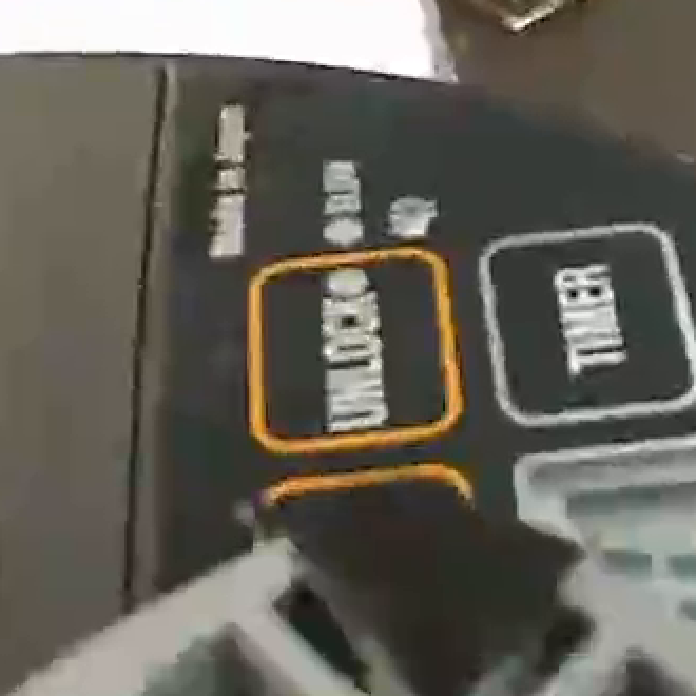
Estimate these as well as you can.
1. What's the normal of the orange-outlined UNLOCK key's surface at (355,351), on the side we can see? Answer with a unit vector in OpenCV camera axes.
x=-0.10, y=-0.67, z=-0.73
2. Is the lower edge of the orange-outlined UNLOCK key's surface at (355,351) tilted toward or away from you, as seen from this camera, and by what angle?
42° toward.
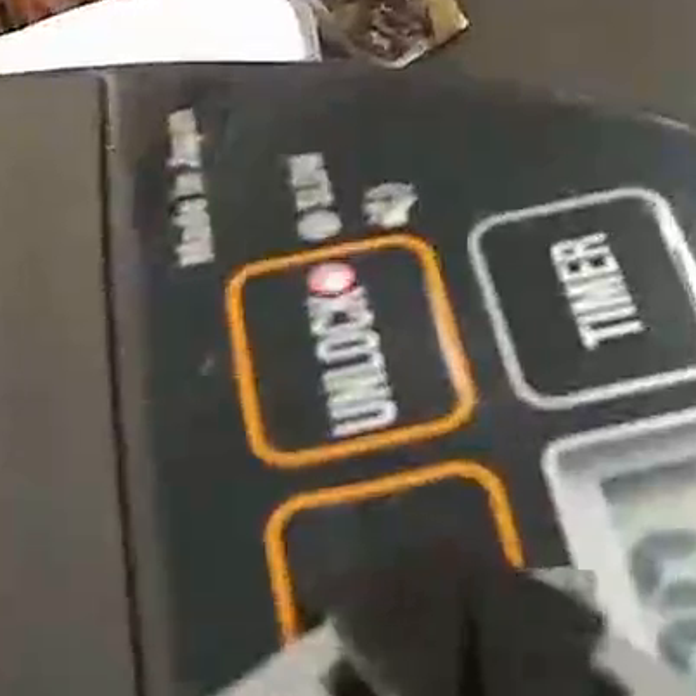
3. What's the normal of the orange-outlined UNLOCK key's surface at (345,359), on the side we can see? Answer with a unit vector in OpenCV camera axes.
x=-0.16, y=-0.64, z=-0.75
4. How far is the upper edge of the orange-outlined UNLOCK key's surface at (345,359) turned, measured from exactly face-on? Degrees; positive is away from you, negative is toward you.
40
